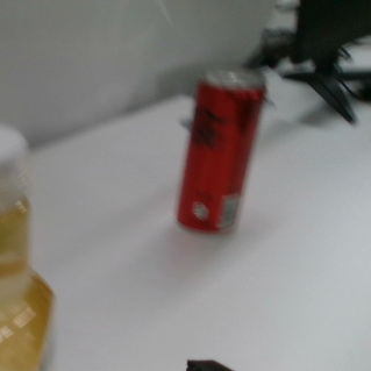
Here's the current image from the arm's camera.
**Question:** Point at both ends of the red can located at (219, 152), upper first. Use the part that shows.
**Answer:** (238, 68) and (201, 231)

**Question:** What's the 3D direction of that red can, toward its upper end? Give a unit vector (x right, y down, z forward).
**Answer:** (0.16, -0.90, -0.42)

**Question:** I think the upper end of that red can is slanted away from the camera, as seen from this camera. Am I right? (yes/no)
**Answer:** No.

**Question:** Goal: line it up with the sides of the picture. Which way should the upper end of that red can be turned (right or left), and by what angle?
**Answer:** Turn it left by 13 degrees.

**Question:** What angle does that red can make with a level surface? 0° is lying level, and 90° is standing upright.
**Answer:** 85 degrees.

